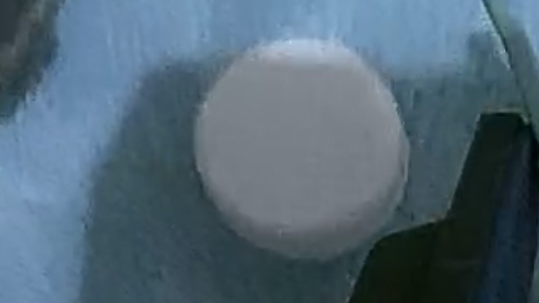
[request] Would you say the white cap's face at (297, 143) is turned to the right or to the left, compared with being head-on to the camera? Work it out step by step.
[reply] Normal (right, down, forward): x=-0.17, y=-0.32, z=-0.93
Result: to the left
